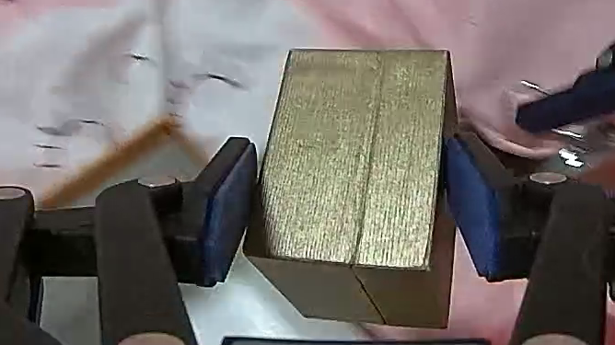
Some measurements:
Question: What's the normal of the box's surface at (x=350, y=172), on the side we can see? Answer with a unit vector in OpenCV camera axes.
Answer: [-0.22, -0.48, -0.85]

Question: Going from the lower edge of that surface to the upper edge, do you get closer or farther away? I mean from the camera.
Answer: farther away

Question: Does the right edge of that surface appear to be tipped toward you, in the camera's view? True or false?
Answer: true

